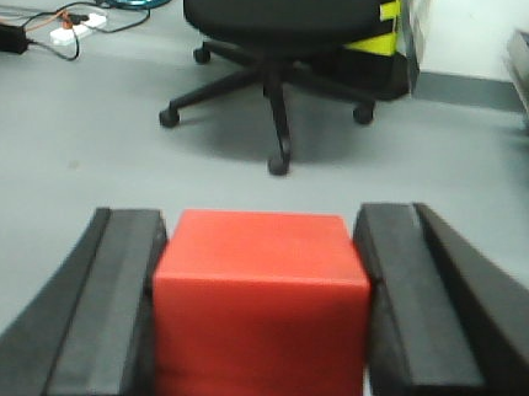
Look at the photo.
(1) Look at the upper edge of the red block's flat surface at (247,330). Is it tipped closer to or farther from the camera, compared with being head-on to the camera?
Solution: closer
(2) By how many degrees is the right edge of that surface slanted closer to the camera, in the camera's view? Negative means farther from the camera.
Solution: 3
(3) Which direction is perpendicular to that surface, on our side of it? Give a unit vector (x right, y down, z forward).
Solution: x=-0.01, y=0.43, z=-0.90
